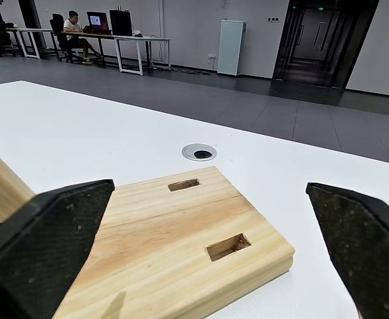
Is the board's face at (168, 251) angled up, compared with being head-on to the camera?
yes
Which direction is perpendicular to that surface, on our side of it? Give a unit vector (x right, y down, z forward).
[0.03, -0.87, -0.50]
